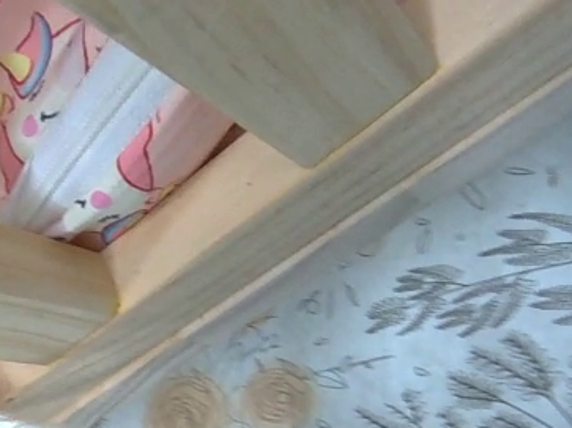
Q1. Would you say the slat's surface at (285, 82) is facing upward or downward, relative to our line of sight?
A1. down

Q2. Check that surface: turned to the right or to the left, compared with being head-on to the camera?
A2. right

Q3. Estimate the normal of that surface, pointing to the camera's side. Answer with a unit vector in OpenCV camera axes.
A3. (0.43, 0.78, -0.45)

